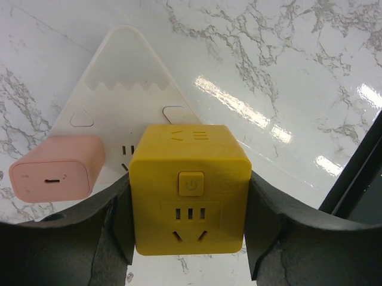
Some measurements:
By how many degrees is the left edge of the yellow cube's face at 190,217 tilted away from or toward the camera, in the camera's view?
3° toward
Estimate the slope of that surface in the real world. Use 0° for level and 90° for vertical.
11°
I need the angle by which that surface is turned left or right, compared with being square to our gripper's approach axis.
4° right
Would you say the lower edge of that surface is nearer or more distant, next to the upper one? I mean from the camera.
more distant
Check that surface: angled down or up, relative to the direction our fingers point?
up
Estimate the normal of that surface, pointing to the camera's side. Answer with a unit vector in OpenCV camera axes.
x=0.04, y=0.30, z=-0.95
